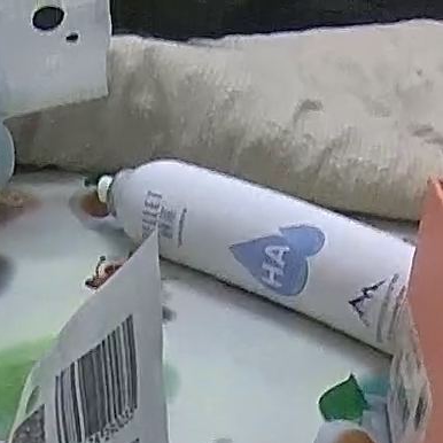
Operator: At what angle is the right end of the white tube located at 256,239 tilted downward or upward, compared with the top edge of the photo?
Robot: down by 23°
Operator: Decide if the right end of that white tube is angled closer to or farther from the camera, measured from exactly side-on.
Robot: closer
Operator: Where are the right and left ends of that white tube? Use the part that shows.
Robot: 408,310 and 99,180
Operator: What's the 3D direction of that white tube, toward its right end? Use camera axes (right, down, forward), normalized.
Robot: (0.83, 0.32, -0.45)
